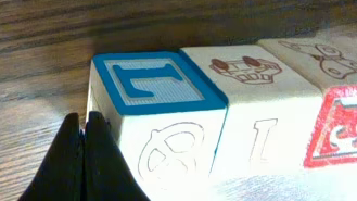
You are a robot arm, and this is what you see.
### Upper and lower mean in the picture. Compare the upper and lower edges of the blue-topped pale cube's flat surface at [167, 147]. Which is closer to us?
the upper edge

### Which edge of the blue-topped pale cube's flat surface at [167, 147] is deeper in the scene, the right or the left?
the right edge

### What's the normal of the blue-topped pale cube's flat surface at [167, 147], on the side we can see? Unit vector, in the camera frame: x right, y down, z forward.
x=0.43, y=0.54, z=-0.72

